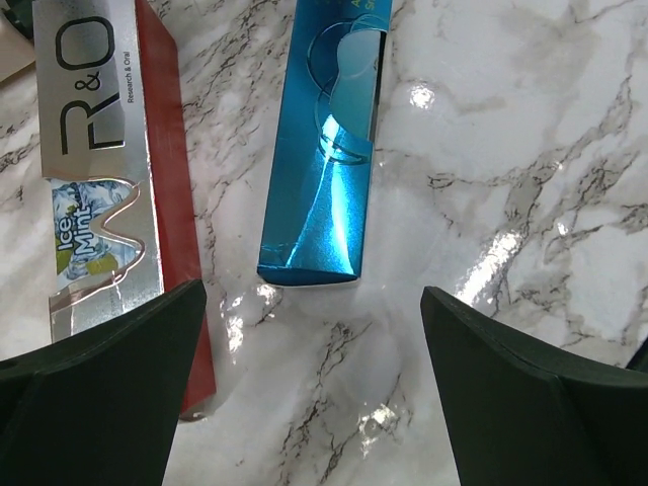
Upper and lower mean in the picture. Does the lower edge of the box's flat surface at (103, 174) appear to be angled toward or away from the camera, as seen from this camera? Toward.
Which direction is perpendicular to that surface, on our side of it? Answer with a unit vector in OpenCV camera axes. (-0.02, -0.12, -0.99)
